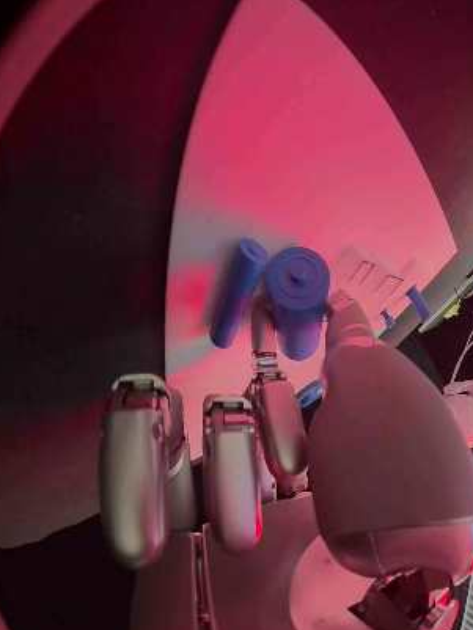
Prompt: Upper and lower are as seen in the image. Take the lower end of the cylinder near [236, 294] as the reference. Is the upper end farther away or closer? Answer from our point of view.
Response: closer

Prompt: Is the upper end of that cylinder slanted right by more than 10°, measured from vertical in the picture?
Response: yes

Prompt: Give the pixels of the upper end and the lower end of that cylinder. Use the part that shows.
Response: [258, 243] and [217, 346]

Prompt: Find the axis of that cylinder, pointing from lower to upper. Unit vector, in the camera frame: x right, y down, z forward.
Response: x=0.35, y=-0.66, z=-0.67

